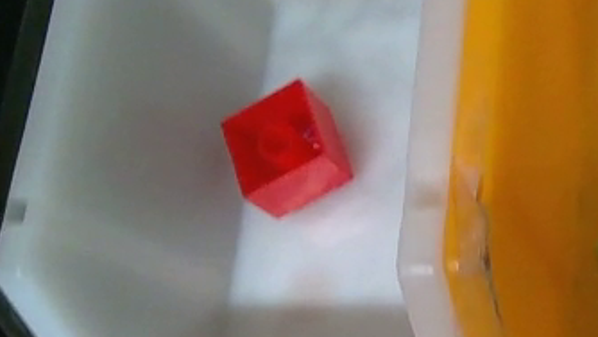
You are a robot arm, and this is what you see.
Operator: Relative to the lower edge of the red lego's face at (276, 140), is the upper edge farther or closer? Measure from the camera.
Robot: Farther.
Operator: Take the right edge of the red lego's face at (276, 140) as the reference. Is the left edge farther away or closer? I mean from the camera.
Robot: Farther away.
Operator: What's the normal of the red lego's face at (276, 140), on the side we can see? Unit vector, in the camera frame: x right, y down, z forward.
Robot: x=-0.44, y=-0.33, z=-0.83
